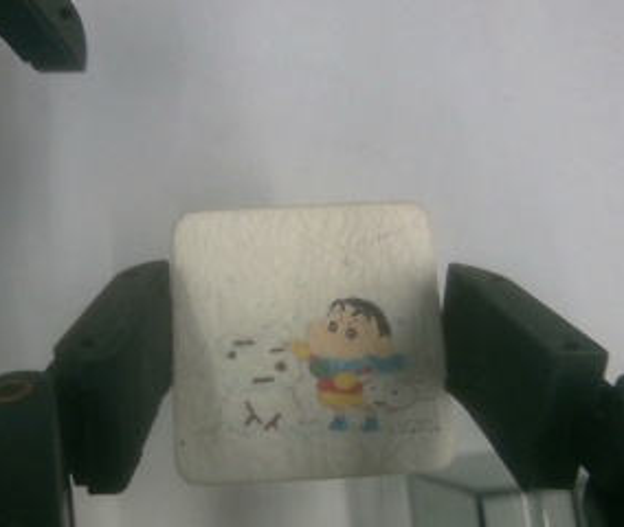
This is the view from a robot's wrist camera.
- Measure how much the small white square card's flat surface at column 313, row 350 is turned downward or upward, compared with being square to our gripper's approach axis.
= 25 degrees up
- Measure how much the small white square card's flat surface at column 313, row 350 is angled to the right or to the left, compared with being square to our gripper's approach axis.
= 4 degrees right
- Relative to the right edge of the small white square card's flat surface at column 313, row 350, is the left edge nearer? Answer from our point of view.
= Yes
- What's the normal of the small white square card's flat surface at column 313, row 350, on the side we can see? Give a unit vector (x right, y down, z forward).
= [0.17, -0.13, -0.98]
